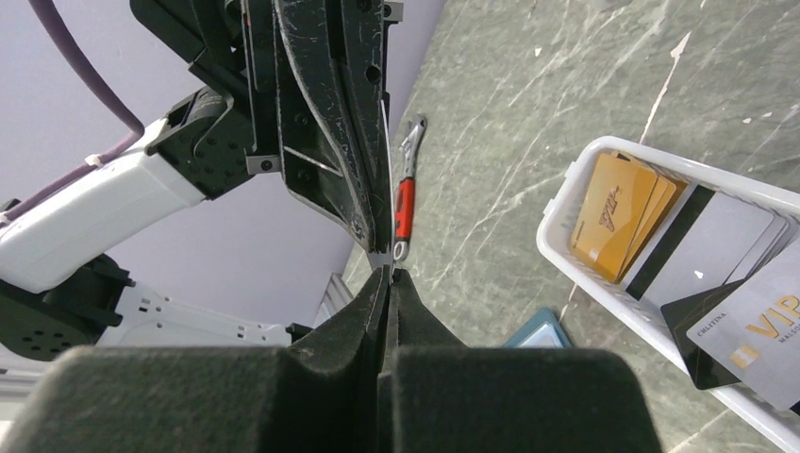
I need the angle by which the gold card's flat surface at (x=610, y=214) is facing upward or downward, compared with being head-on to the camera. 2° upward.
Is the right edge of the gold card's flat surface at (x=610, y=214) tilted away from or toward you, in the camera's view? Toward me.
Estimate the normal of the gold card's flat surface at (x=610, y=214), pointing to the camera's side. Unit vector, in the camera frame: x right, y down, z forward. [-0.94, -0.02, -0.33]
